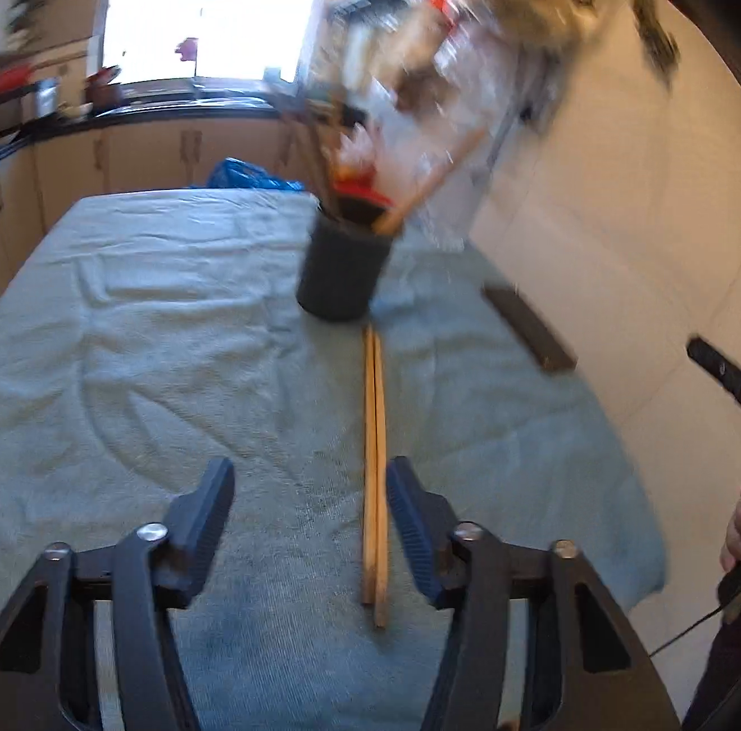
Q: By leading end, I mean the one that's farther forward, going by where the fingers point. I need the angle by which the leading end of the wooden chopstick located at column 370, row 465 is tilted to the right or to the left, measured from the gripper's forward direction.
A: to the right by 7°
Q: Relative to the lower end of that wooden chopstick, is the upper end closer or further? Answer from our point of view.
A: further
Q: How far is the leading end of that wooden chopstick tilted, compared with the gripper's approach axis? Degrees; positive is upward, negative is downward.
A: 32
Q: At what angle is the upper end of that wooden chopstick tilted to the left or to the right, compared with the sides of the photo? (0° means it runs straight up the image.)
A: 0°
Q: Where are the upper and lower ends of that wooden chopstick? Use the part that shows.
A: column 367, row 324 and column 366, row 604
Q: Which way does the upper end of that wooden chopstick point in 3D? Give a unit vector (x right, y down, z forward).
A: x=-0.03, y=-0.71, z=0.70
